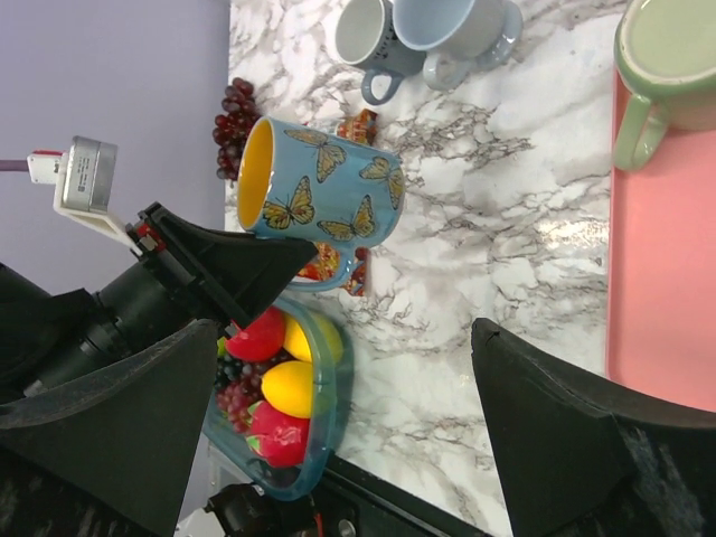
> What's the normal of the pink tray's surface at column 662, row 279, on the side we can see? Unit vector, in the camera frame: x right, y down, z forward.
[-0.69, 0.01, -0.73]
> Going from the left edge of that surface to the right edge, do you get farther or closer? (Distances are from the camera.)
closer
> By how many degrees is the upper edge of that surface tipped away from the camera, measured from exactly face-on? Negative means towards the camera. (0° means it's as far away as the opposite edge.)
-1
